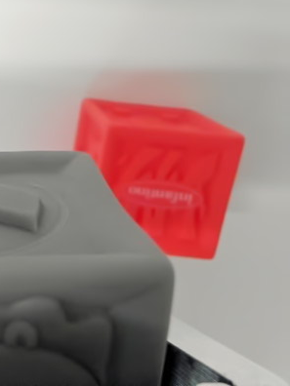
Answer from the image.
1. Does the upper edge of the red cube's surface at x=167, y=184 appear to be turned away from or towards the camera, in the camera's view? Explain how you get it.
Normal (right, down, forward): (0.30, 0.30, -0.91)
Result: Towards.
